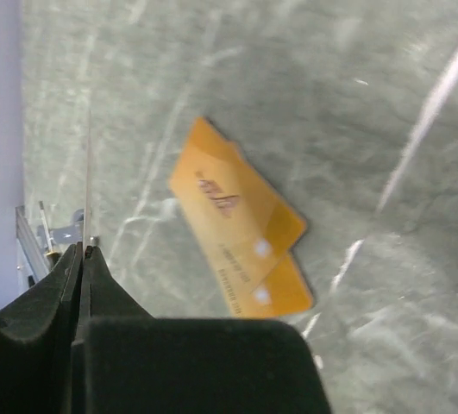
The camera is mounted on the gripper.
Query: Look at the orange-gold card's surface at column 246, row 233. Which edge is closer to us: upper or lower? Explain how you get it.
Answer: Normal (right, down, forward): x=-0.73, y=0.16, z=-0.66
Result: upper
